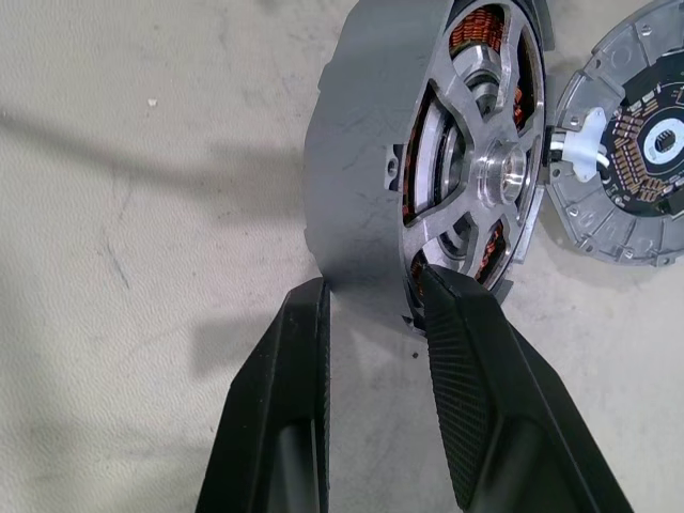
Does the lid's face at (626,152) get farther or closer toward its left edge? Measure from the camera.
closer
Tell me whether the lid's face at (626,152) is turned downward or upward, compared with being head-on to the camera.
down
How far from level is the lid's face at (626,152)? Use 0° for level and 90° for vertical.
24 deg
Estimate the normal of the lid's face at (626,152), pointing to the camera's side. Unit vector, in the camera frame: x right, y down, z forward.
x=0.20, y=0.30, z=-0.93
